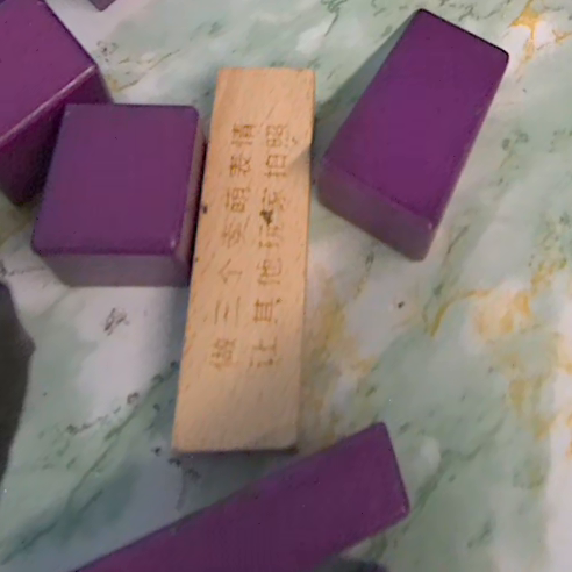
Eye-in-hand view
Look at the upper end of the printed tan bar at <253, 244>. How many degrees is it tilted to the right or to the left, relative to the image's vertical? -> 6° to the right
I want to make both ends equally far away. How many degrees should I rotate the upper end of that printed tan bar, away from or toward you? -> Turn it 15° toward me
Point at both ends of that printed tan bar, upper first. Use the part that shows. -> <270, 66> and <232, 455>
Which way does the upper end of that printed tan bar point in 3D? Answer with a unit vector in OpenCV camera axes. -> [0.06, -0.97, 0.22]
